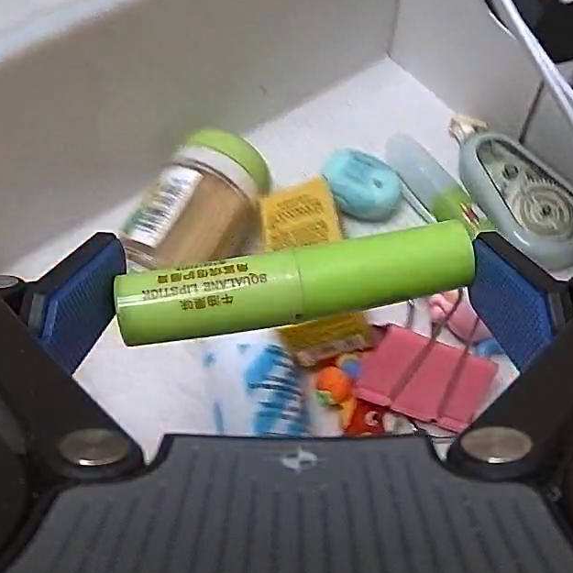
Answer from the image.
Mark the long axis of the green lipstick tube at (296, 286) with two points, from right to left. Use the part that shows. (474, 250) and (116, 312)
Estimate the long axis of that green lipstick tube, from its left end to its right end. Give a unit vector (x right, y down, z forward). (0.98, -0.17, 0.06)
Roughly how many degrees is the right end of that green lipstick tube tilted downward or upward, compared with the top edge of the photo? 10° upward
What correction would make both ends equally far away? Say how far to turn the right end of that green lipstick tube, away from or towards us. turn it 4° towards us
